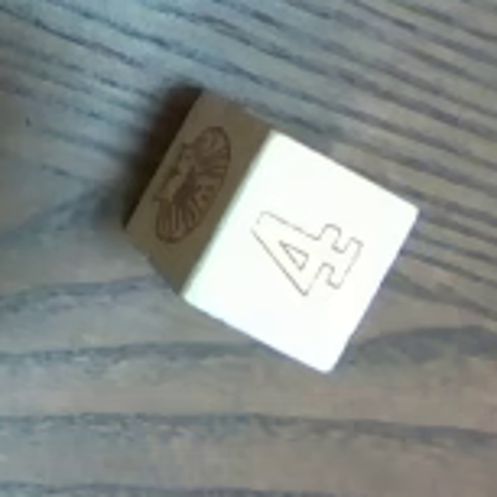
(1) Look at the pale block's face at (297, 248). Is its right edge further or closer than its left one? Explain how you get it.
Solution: Normal (right, down, forward): x=0.39, y=0.33, z=-0.86
Result: further
